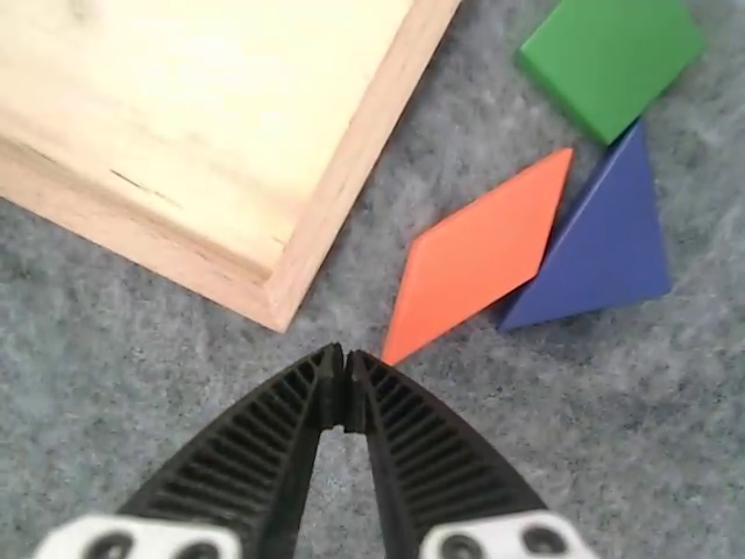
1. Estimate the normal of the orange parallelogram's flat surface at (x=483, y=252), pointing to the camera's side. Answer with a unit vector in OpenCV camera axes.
[0.10, 0.17, -0.98]
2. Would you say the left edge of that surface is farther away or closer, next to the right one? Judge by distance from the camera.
Closer.
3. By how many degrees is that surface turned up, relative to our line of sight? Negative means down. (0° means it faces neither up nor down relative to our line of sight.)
-7
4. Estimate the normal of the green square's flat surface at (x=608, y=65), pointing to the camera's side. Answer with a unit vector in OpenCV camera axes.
[0.00, 0.23, -0.97]
